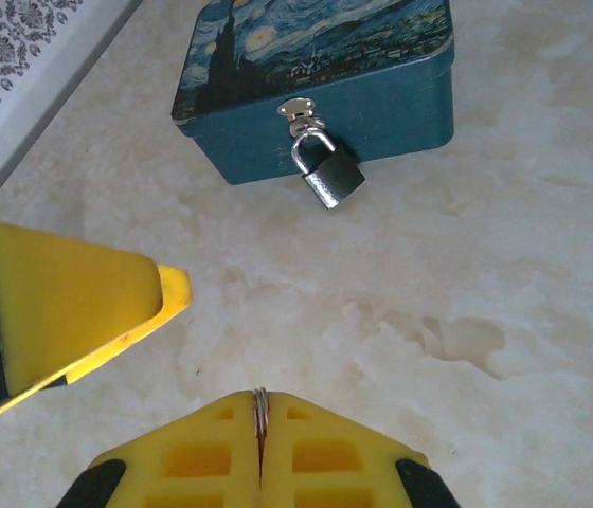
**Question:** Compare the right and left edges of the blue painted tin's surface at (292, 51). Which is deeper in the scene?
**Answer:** The left edge.

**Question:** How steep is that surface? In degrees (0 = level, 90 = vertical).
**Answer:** 1 deg.

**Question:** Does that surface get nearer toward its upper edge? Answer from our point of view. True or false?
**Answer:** False.

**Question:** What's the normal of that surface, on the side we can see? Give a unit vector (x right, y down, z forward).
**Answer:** [-0.34, -0.44, -0.83]

